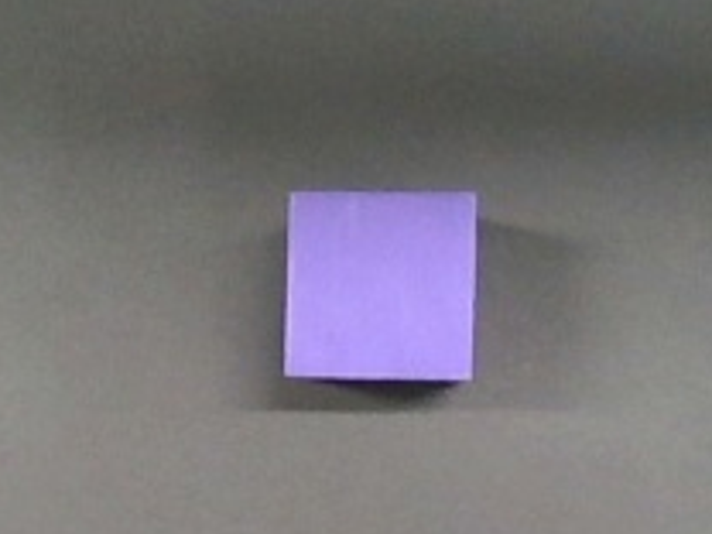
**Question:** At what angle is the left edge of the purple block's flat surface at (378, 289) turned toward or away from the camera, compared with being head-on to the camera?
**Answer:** 1° away from the camera

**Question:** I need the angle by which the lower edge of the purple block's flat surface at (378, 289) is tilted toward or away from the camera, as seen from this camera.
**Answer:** 3° toward the camera

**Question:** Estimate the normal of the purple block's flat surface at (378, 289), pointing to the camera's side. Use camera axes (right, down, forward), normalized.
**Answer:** [-0.04, -0.07, -1.00]

